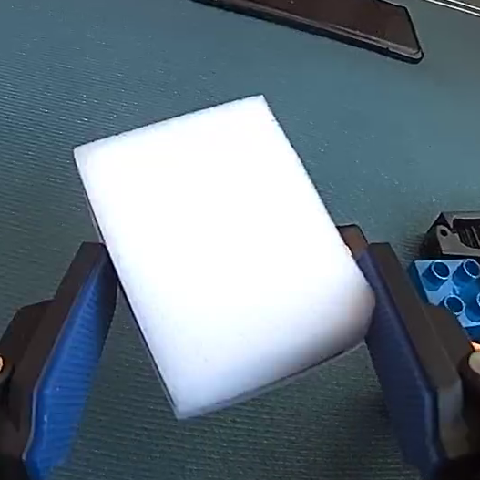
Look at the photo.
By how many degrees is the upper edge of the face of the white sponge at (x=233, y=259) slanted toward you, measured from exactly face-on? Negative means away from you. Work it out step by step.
Normal (right, down, forward): (0.07, -0.31, -0.95)
Result: -16

